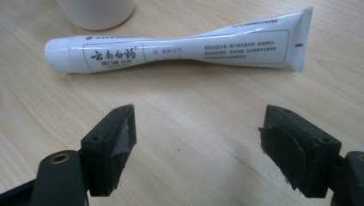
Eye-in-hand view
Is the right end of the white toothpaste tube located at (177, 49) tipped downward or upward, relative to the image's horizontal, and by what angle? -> Up by 3 degrees.
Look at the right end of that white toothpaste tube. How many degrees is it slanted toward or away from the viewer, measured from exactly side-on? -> Toward by 2 degrees.
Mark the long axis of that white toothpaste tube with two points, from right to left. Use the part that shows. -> (308, 42) and (45, 57)
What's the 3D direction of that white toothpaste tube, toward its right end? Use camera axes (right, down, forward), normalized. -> x=1.00, y=-0.05, z=-0.02
